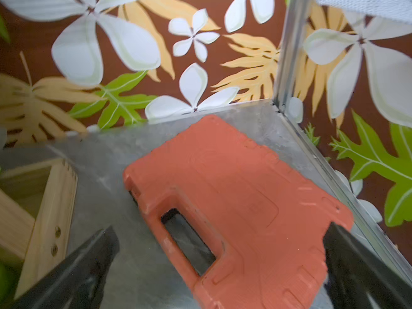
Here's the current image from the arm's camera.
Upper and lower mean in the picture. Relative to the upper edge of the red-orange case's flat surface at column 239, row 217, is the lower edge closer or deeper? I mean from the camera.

Closer.

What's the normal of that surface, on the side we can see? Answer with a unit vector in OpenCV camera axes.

(-0.05, -0.66, -0.75)

